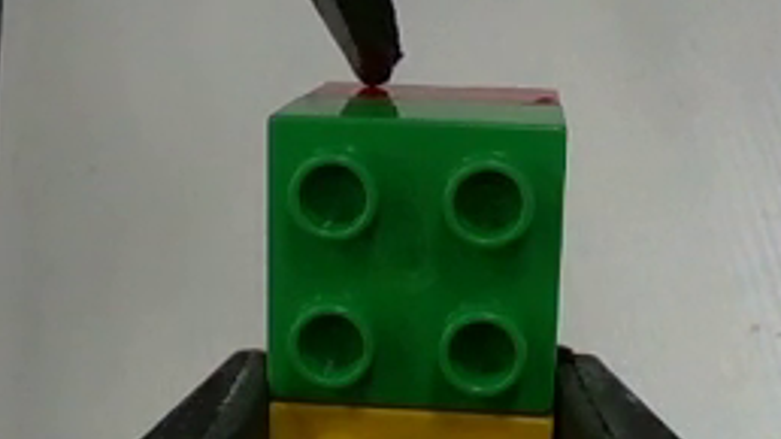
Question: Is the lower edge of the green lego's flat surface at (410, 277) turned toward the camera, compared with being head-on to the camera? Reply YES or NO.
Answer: NO

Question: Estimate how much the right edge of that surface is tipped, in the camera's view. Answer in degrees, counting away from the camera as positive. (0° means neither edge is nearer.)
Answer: -6

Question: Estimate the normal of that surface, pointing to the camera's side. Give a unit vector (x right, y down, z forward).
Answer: (-0.12, 0.14, -0.98)

